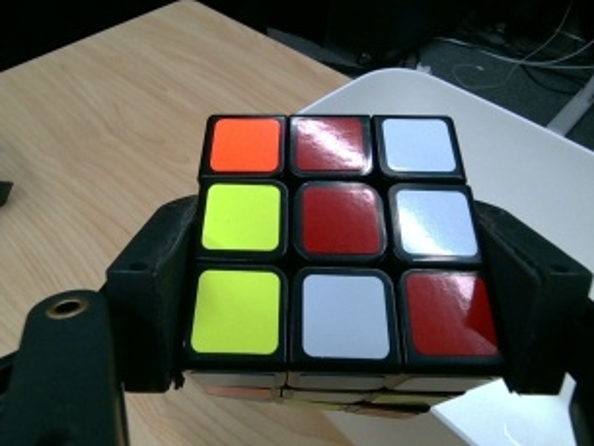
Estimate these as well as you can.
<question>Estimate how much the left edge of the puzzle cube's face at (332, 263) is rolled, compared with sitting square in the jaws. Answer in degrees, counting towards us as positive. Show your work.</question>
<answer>Normal (right, down, forward): [0.00, -0.48, -0.88]
Line between the fingertips: [1.00, 0.00, 0.02]
Result: -1</answer>
